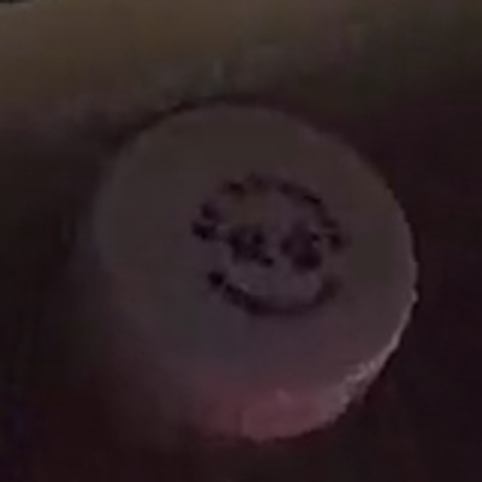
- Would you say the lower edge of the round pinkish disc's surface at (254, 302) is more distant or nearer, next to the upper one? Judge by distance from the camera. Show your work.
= Normal (right, down, forward): (0.28, -0.44, -0.85)
Result: Nearer
